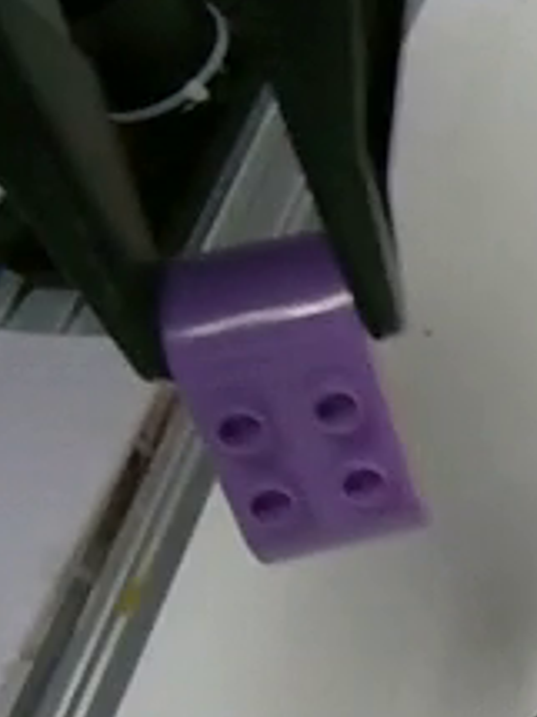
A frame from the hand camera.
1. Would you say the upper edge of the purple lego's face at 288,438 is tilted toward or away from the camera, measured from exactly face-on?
Toward the camera
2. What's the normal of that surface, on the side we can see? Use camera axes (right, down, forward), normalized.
x=-0.03, y=0.46, z=-0.89
